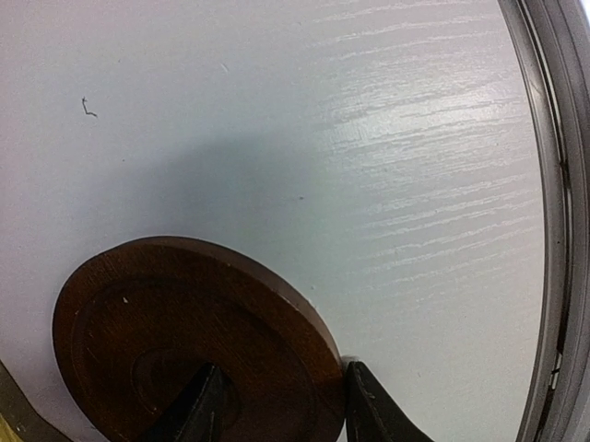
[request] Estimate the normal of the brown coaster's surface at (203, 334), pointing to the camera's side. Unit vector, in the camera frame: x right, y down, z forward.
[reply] (-0.07, 0.20, -0.98)
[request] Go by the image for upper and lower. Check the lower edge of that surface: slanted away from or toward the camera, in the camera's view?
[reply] away
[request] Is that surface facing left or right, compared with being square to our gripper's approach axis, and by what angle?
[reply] 5° left
